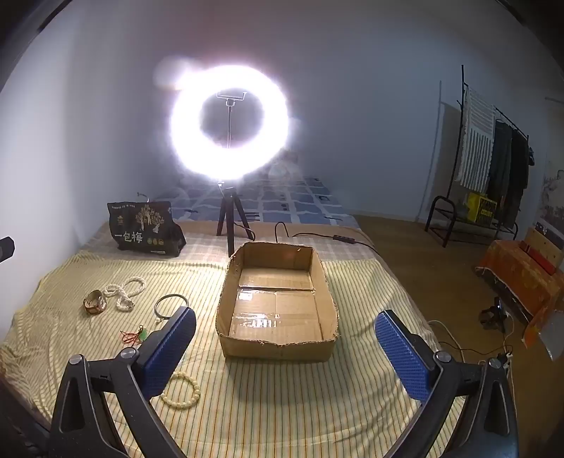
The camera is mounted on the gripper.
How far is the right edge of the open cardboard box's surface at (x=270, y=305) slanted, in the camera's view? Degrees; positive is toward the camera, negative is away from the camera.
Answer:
-4
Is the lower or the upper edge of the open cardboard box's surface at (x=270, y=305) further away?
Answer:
Upper.
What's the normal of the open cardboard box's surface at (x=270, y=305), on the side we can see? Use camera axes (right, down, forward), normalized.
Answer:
[0.08, -0.91, -0.41]
